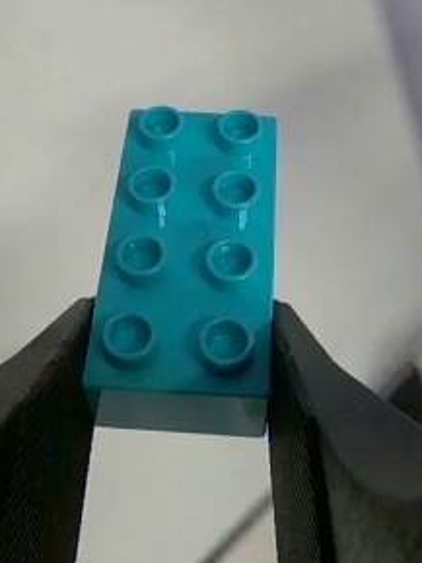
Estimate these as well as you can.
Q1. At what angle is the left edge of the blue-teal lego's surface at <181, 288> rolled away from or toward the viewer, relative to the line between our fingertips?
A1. 0°

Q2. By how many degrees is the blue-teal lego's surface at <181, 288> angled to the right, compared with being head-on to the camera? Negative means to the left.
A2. -2

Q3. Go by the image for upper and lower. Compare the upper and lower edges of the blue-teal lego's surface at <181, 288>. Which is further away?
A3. upper

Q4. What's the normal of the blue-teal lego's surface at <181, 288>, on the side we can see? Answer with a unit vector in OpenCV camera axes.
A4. (0.01, -0.56, -0.83)

